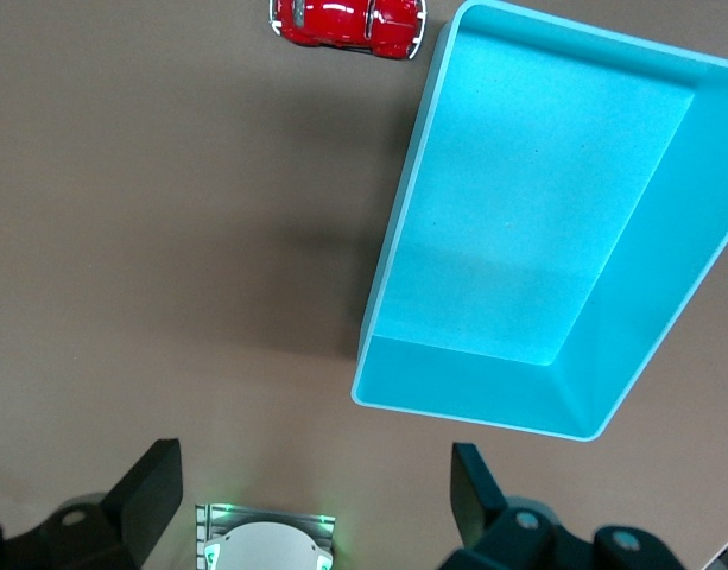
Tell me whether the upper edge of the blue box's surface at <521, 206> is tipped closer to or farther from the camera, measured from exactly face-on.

Closer.

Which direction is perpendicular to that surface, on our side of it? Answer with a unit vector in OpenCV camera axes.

(0.01, 0.48, -0.88)

